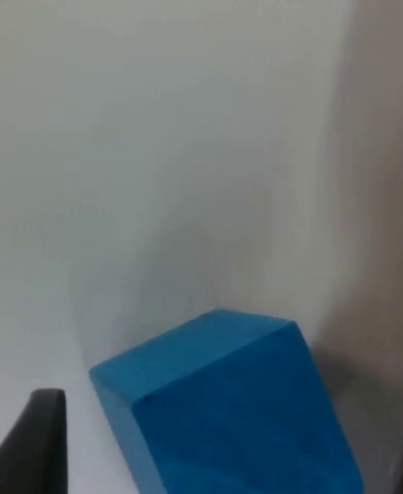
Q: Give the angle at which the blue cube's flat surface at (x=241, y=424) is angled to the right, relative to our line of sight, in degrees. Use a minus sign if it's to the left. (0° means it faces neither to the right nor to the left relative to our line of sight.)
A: 24
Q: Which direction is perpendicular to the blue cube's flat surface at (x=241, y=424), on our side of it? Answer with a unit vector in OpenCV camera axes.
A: [0.36, -0.05, -0.93]
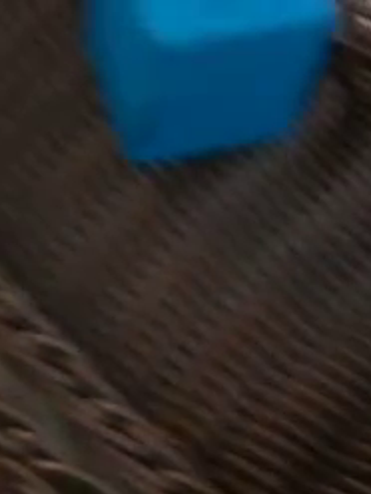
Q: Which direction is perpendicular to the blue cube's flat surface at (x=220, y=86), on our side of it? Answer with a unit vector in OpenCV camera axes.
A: [0.27, 0.83, -0.48]
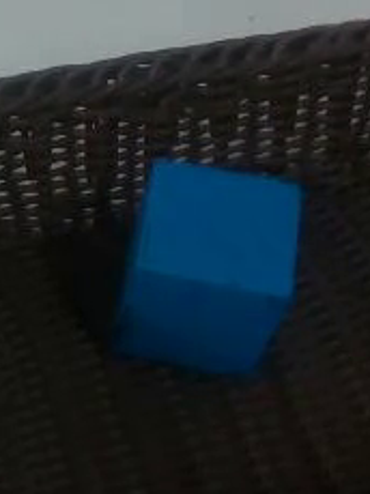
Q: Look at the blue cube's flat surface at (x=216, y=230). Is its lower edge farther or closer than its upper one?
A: Closer
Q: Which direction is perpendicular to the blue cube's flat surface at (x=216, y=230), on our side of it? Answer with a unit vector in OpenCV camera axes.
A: [0.22, -0.56, -0.79]
